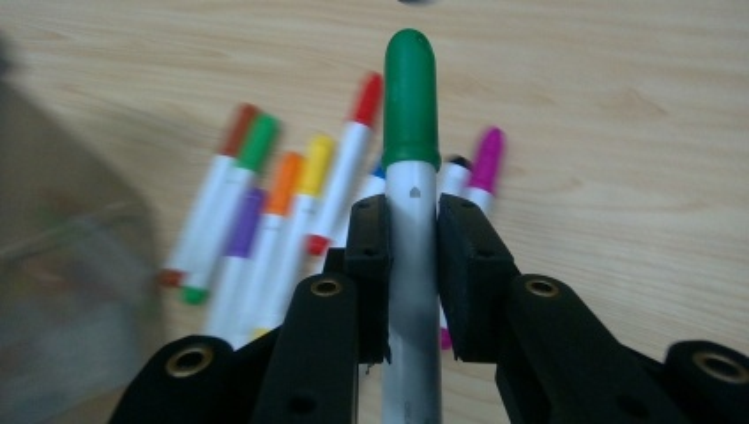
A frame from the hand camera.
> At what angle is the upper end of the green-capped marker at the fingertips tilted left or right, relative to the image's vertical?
0 degrees
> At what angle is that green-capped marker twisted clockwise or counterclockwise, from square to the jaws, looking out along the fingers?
Clockwise by 2 degrees
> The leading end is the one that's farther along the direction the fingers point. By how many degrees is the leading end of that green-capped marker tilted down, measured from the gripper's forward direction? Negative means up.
-58
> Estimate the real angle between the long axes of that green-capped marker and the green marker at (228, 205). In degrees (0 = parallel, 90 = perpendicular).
15 degrees
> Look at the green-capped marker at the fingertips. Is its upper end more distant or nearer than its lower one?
More distant
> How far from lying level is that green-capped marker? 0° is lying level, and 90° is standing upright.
11 degrees
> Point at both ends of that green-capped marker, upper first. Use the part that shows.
(412, 29) and (411, 168)
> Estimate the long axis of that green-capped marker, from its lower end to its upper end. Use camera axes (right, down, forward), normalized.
x=0.03, y=-0.97, z=0.25
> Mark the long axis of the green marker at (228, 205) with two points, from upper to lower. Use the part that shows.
(268, 115) and (186, 301)
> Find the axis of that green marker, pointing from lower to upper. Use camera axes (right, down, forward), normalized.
x=0.25, y=-0.89, z=0.37
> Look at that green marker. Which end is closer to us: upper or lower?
Lower
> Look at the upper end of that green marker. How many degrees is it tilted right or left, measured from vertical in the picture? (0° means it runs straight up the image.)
Right by 24 degrees
